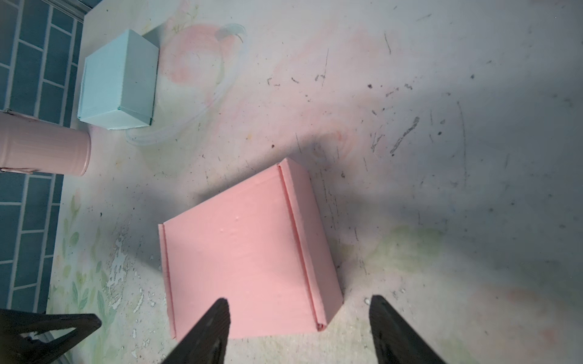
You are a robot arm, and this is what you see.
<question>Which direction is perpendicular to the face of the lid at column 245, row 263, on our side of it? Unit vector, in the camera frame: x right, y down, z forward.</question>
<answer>x=-0.49, y=-0.11, z=-0.86</answer>
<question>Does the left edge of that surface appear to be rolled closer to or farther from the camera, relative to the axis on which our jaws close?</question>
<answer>Farther from the camera.</answer>
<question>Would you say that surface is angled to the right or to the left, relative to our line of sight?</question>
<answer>To the left.</answer>
